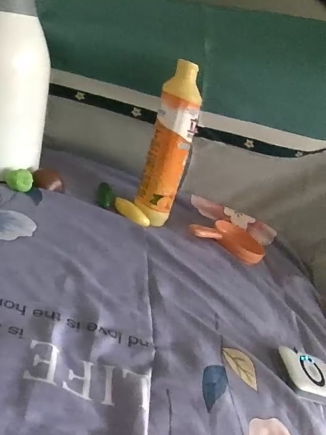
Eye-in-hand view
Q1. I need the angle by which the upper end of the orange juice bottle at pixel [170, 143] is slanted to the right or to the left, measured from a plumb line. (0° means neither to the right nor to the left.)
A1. 0°

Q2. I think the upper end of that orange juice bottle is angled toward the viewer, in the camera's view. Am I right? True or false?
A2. true

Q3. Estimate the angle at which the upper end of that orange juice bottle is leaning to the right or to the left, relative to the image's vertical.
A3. right by 13°

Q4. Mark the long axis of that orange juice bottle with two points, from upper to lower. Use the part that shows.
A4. [187, 59] and [147, 227]

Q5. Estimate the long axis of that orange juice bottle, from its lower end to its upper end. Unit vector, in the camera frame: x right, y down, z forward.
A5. (0.34, -0.89, -0.31)

